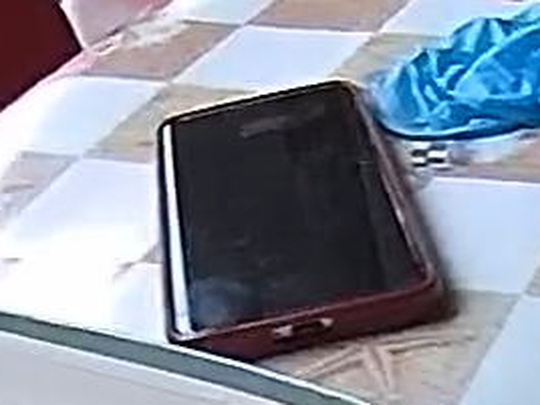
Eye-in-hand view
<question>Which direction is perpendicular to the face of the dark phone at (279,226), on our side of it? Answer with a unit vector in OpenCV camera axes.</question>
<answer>x=-0.20, y=-0.87, z=-0.46</answer>
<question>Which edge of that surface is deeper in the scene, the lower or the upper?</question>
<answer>upper</answer>
